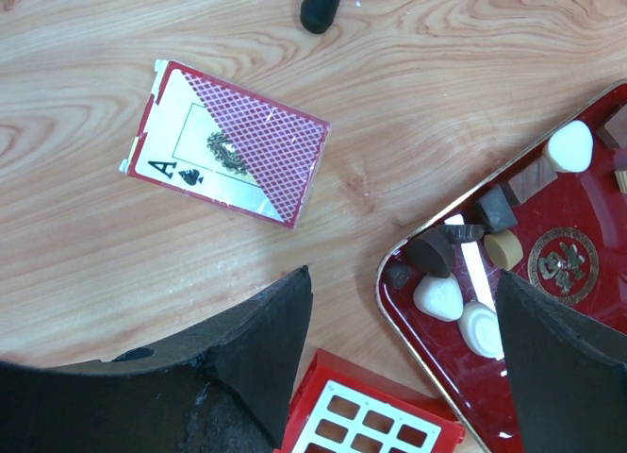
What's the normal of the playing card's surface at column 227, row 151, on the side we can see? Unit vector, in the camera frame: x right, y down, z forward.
x=-0.01, y=0.01, z=-1.00
